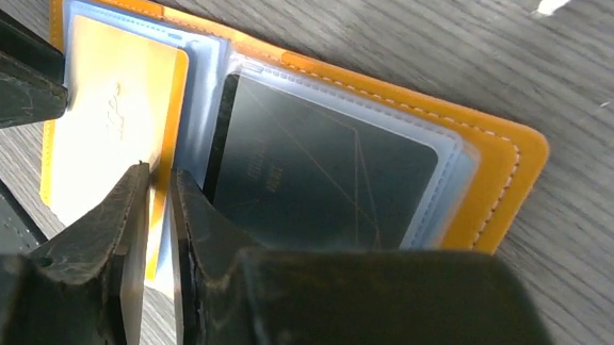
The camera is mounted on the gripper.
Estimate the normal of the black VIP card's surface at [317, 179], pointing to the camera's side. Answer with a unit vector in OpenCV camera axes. [-0.40, 0.26, -0.88]
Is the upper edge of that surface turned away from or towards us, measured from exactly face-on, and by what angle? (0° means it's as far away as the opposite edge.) 17° towards us
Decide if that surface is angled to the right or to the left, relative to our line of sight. to the left
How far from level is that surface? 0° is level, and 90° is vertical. 3°
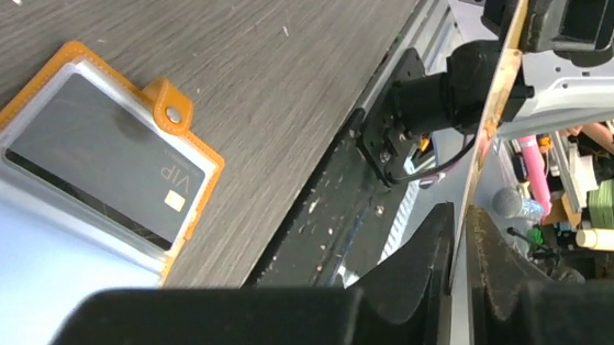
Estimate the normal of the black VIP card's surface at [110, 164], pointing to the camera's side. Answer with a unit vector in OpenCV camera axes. [0.78, -0.18, -0.60]
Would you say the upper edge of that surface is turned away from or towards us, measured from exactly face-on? away from us
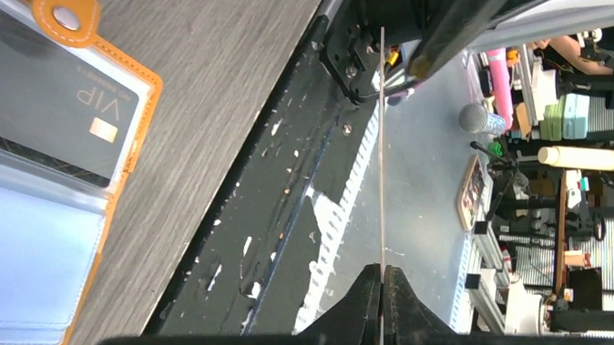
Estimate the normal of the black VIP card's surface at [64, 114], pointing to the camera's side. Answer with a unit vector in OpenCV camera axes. [0.80, -0.10, -0.60]
